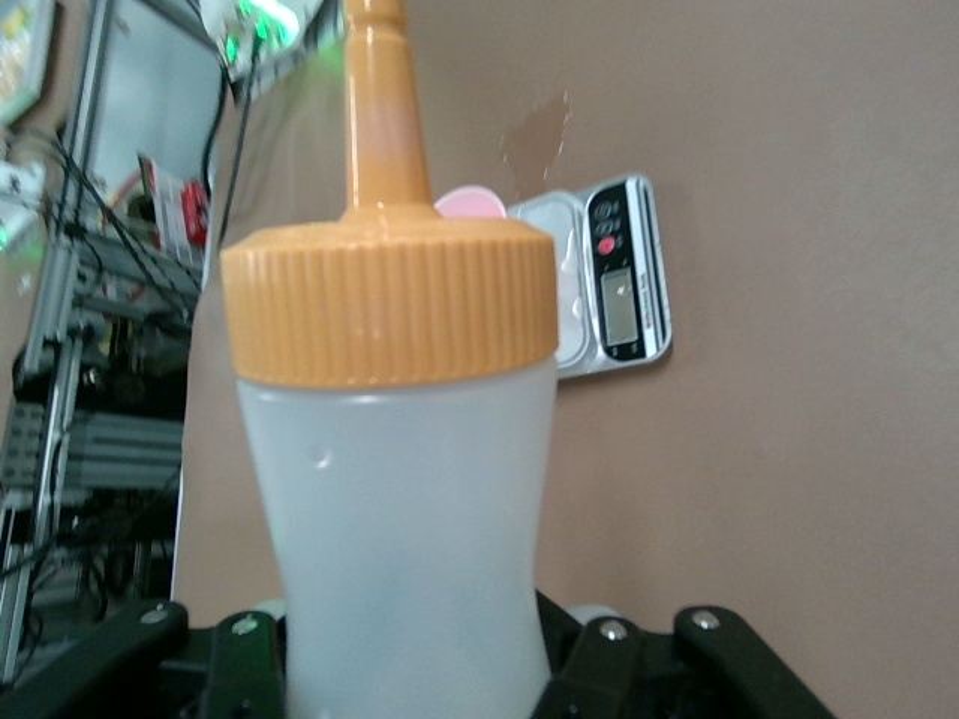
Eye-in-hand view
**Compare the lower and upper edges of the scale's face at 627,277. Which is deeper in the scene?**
upper

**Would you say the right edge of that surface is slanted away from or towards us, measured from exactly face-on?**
towards

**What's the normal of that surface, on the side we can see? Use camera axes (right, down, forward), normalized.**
x=-0.54, y=-0.21, z=-0.82

